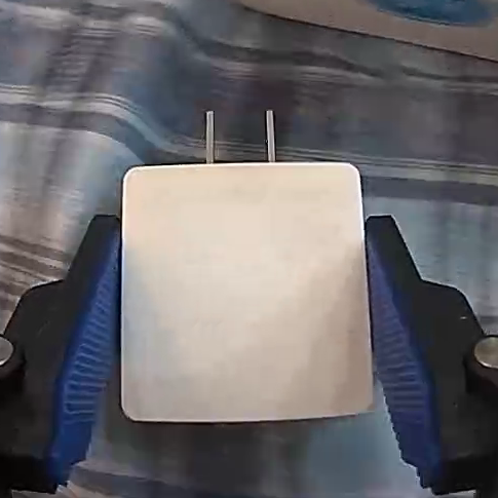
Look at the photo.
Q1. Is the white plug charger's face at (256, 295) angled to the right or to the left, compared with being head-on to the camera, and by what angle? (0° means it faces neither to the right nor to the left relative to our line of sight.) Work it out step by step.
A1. Normal (right, down, forward): x=0.00, y=-0.14, z=-0.99
Result: 1 deg right.

